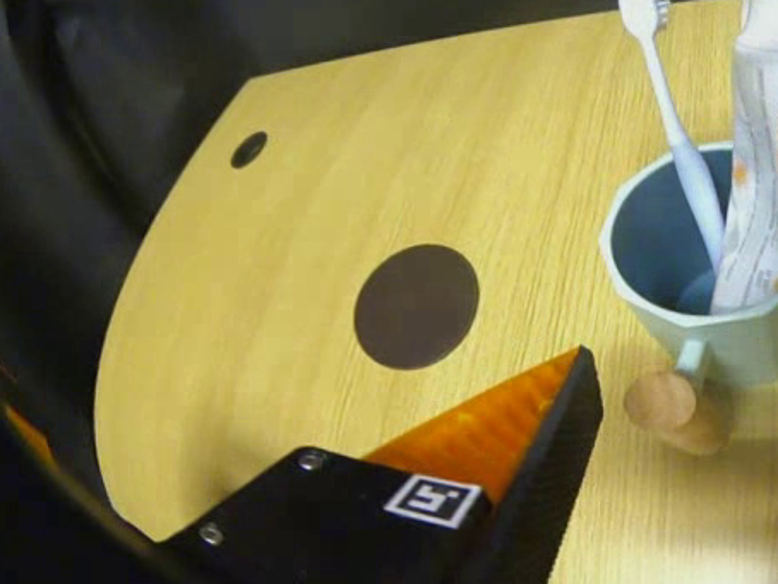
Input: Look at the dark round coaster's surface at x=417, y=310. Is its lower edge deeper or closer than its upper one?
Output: Closer.
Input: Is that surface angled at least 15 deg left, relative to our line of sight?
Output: Yep.
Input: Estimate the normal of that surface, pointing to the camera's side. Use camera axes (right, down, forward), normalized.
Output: (-0.59, -0.40, -0.70)
